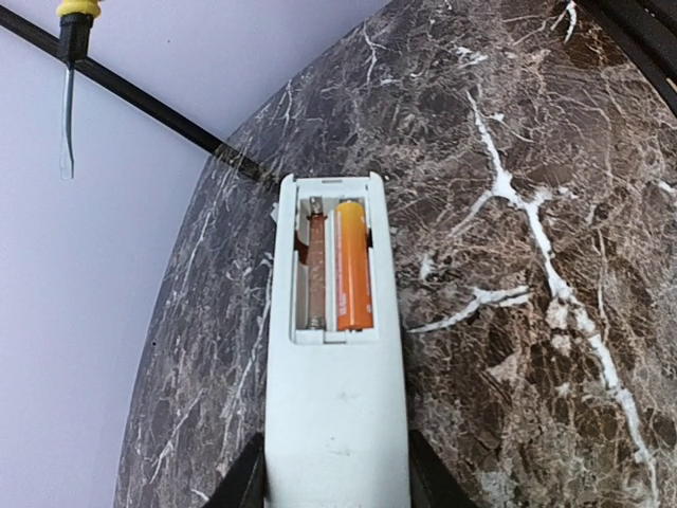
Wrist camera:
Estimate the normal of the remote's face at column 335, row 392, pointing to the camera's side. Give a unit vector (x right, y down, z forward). (-0.03, -0.55, -0.84)
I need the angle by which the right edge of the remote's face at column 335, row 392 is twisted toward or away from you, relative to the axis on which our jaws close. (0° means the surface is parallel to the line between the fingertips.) toward by 1 deg
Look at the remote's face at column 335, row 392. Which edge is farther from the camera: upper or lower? upper
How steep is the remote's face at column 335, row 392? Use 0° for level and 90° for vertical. 42 deg
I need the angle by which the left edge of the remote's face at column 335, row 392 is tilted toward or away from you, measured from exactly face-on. away by 2 deg
